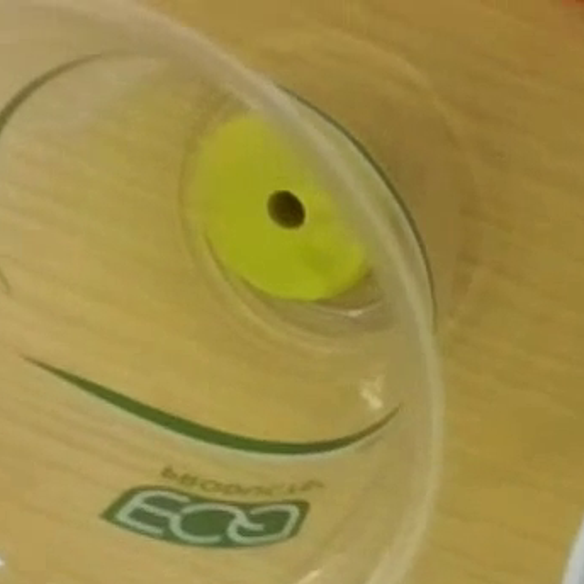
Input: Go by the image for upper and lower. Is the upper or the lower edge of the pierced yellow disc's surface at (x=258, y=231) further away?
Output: The lower edge.
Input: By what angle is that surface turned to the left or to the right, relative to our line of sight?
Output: To the left by 21 deg.
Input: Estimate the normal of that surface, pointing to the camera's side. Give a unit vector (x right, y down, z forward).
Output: [-0.33, 0.29, -0.90]
